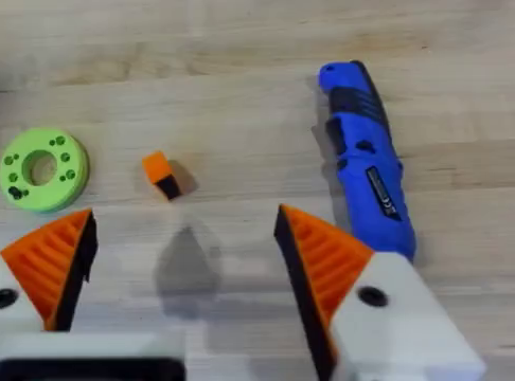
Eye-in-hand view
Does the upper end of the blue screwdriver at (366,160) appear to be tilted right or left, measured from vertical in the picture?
left
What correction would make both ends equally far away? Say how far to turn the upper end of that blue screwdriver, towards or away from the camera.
turn it towards the camera by 14 degrees
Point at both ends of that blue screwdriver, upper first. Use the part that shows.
(343,58) and (390,263)
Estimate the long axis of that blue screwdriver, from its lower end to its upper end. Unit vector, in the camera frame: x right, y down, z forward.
x=-0.15, y=-0.97, z=0.20
